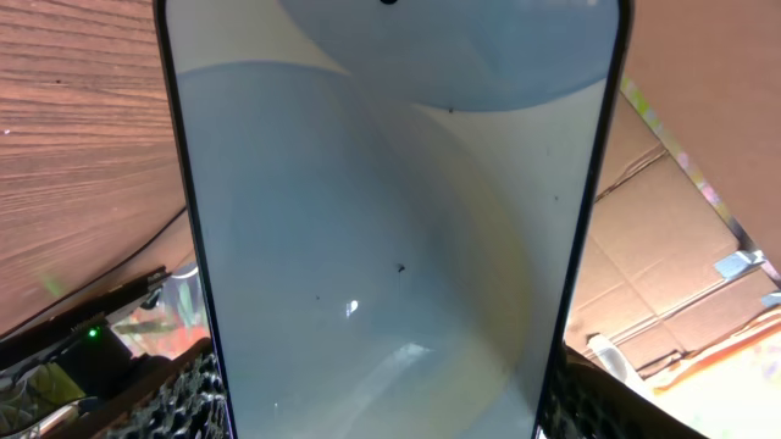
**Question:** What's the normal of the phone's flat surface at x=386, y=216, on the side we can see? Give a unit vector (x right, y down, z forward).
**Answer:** x=-0.01, y=0.33, z=-0.94

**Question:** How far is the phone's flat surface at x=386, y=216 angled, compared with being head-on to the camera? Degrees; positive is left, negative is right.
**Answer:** 1

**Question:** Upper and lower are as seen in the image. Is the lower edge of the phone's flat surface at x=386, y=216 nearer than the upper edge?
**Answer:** Nope

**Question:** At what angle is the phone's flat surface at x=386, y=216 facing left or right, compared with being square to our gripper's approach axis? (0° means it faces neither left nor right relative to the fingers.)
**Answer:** 0 deg

